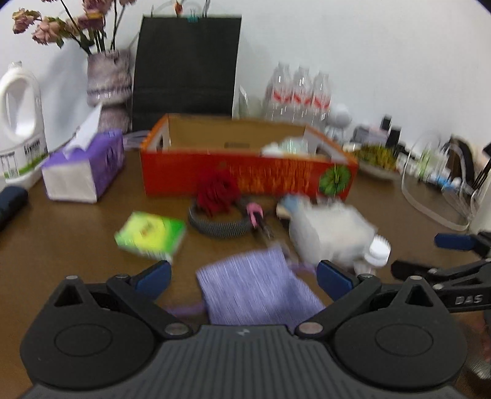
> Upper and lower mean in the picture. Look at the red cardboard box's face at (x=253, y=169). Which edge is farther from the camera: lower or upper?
the lower edge
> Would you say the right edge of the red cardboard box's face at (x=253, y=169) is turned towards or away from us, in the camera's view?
away from us
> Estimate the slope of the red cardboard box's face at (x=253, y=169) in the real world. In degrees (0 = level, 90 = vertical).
88°
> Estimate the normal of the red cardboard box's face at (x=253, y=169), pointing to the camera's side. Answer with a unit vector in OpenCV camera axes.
(0.15, 0.58, -0.80)
